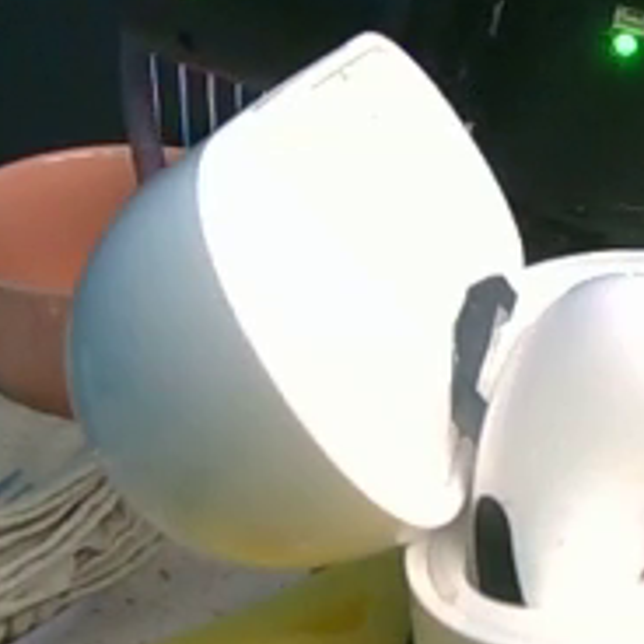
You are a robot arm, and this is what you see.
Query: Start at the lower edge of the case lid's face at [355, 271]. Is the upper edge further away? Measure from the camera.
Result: Yep.
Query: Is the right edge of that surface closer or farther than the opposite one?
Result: Farther.
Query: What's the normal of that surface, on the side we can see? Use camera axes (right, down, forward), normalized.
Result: x=0.80, y=-0.42, z=-0.42
